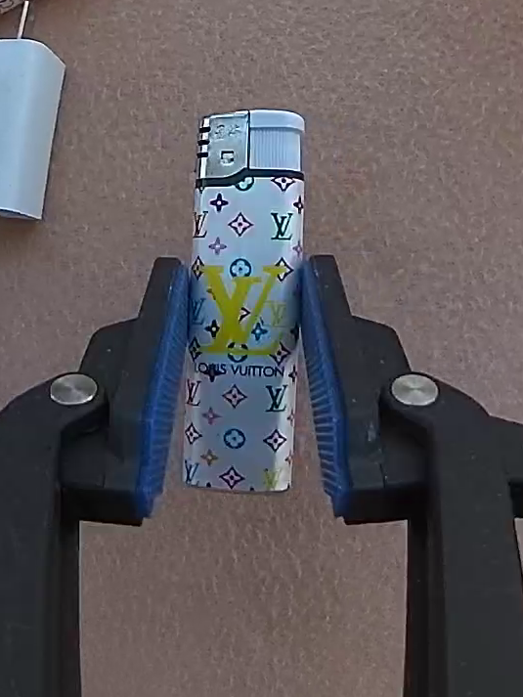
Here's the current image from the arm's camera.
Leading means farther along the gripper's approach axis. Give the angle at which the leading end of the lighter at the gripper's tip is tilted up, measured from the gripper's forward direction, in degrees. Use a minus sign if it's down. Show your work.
Ends: upper (255, 109); lower (237, 490)
Axis, lower to upper (right, down, forward): x=0.05, y=-0.99, z=-0.13
Fingers: x=-0.03, y=-0.60, z=0.80
Result: 61
